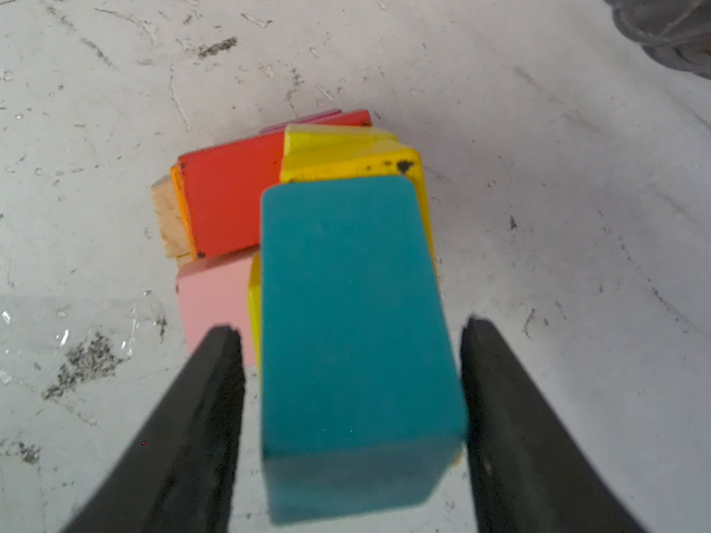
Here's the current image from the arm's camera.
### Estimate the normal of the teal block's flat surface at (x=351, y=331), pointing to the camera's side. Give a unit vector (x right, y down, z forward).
x=0.02, y=-0.45, z=-0.89

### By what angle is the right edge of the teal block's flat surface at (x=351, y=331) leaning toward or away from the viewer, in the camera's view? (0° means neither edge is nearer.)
1 degree away

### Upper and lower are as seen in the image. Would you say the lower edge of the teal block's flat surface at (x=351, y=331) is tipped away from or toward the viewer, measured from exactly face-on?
toward

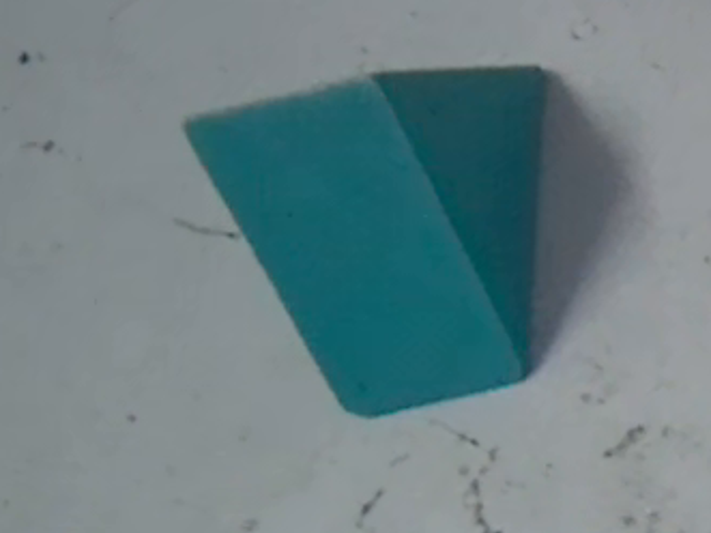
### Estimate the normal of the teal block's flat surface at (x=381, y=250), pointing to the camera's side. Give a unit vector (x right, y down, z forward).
x=-0.55, y=0.20, z=-0.81

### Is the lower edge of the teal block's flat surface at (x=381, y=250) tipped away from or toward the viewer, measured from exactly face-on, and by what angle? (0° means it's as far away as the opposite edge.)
13 degrees away

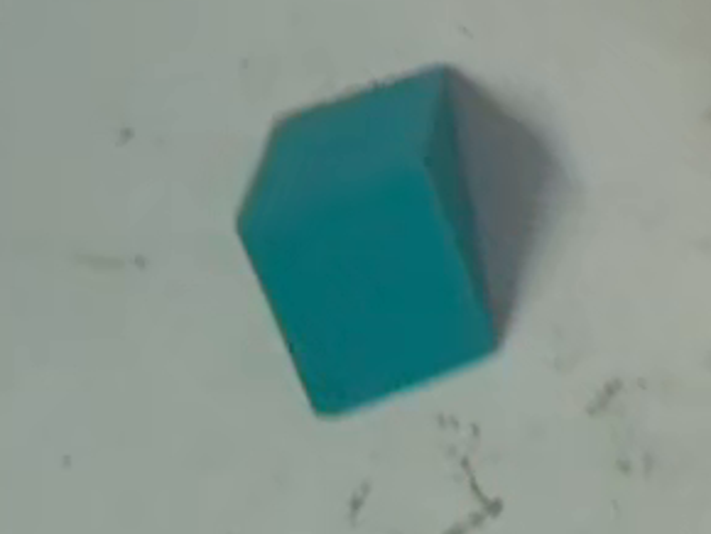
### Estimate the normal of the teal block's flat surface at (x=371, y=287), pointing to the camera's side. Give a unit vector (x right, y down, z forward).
x=-0.10, y=0.47, z=-0.88

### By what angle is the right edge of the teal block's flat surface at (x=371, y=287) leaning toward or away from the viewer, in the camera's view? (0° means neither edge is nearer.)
6 degrees toward

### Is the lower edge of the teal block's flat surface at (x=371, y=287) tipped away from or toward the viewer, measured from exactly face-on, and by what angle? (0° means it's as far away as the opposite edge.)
29 degrees away

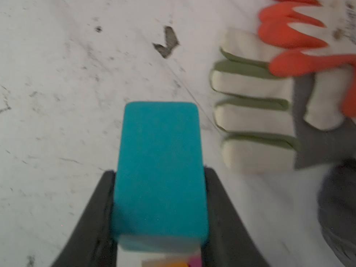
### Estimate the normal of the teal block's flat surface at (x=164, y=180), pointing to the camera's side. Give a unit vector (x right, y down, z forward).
x=0.06, y=-0.38, z=-0.92

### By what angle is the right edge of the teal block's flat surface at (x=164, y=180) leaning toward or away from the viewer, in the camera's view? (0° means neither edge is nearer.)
1 degree away

